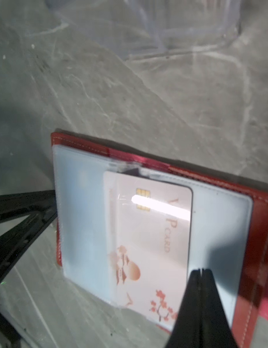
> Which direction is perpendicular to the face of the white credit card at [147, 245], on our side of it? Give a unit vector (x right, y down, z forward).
(-0.64, 0.20, -0.74)
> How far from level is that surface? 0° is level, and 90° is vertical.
4°
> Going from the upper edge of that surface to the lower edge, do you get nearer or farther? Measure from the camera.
Farther
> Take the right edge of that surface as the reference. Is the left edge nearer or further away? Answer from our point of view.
Further away
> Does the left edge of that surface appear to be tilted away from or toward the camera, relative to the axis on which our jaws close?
Away from the camera
